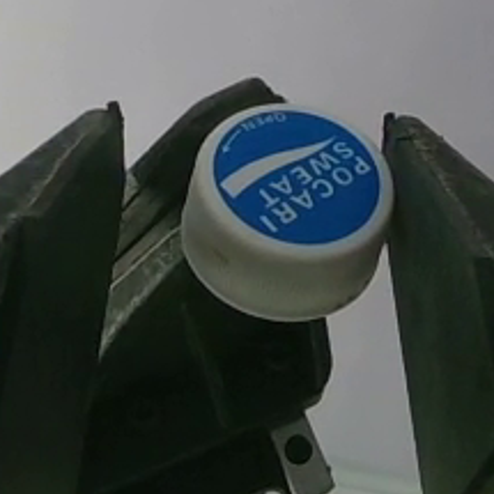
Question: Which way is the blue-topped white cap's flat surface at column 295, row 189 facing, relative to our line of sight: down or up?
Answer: Up

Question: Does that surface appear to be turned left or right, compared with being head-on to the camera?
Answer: Right

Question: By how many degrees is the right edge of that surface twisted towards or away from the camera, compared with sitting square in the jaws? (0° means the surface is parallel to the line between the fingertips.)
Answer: 8 degrees away

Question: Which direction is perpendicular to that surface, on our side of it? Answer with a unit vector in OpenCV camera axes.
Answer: (0.13, -0.52, -0.84)

